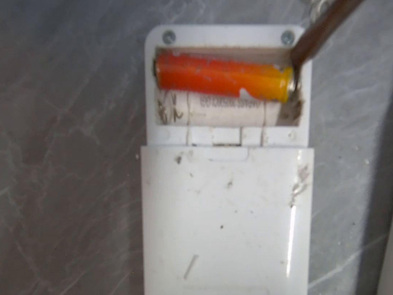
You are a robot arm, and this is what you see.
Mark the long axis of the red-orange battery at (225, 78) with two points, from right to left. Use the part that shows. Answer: (293, 87) and (154, 68)
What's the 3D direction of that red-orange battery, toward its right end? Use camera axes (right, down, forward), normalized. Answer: (0.98, 0.11, -0.16)
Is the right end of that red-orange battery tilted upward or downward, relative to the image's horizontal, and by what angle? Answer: 8 deg down.
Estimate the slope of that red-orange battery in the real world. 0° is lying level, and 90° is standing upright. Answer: 6 deg.
